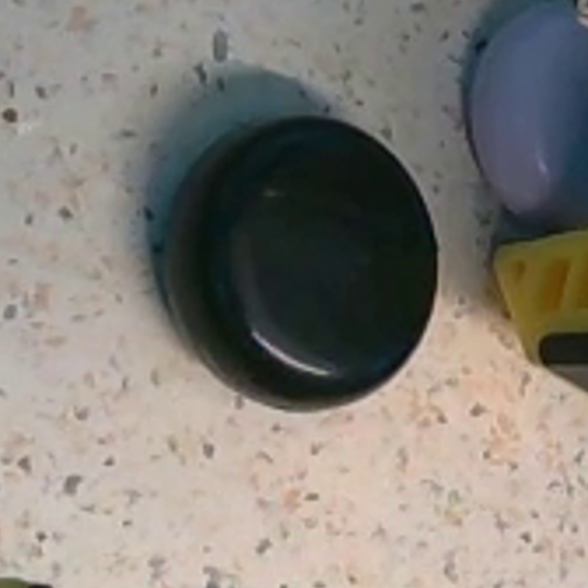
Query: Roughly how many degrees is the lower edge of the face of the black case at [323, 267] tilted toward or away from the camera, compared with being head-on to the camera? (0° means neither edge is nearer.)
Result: Toward by 8°.
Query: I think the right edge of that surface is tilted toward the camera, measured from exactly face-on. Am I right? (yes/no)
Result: No.
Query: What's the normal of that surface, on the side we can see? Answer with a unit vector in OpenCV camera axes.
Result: (0.56, -0.09, -0.83)
